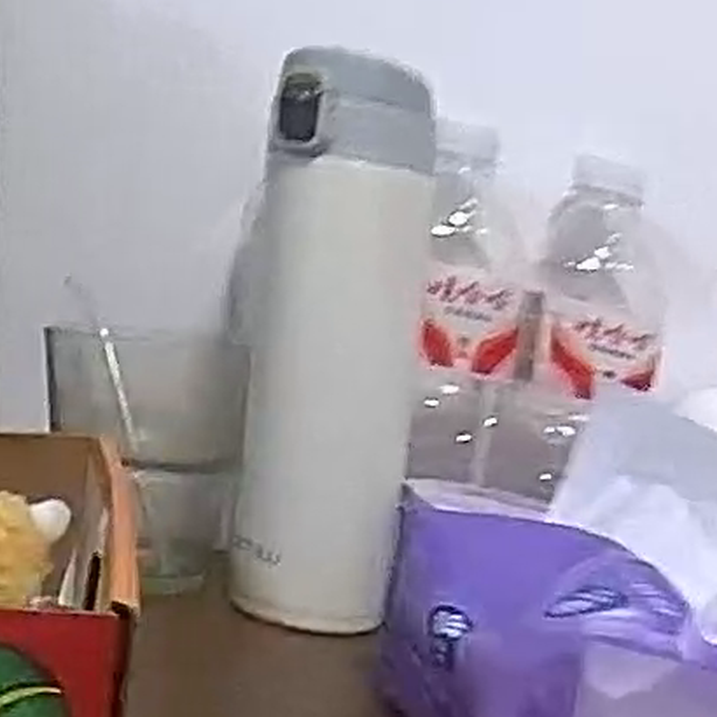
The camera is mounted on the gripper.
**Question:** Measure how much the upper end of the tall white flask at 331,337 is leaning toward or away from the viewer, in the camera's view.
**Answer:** toward the viewer by 5°

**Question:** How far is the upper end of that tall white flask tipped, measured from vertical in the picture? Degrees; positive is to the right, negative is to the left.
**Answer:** 4

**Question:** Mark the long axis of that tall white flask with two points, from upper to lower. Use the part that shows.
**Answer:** 345,50 and 303,629

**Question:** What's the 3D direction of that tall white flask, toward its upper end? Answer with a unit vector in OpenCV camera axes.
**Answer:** x=0.11, y=-0.99, z=-0.09

